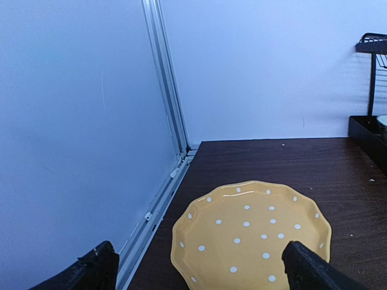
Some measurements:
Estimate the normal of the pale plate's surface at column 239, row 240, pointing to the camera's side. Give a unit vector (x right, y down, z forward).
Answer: x=-0.18, y=-0.88, z=-0.44
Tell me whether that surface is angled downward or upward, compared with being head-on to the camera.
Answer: Up.
